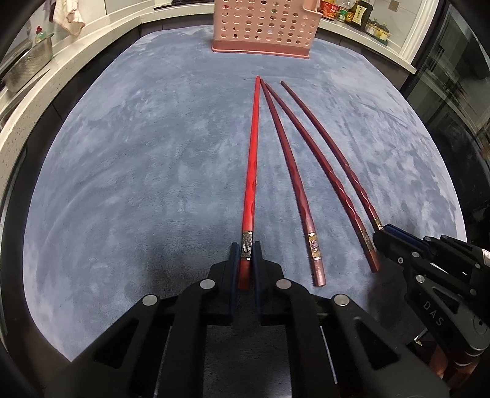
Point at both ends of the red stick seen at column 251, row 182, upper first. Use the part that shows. column 257, row 76 and column 243, row 289
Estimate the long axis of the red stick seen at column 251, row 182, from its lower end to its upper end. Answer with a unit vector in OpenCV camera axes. [0.07, -0.91, 0.42]
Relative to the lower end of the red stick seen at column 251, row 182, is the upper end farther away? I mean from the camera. Yes.
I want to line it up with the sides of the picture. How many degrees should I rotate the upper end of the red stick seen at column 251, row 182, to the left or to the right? Turn it left by 4 degrees.
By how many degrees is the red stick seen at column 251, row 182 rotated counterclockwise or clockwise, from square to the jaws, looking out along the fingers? CW by 5 degrees.
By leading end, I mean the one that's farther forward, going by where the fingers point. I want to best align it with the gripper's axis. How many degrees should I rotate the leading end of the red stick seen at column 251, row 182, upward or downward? Turn it down by 50 degrees.
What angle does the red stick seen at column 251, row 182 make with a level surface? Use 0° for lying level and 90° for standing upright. 0 degrees.
